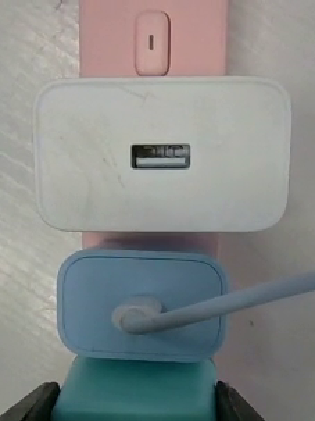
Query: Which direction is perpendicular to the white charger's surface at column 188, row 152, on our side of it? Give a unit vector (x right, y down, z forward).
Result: [-0.04, -0.01, -1.00]
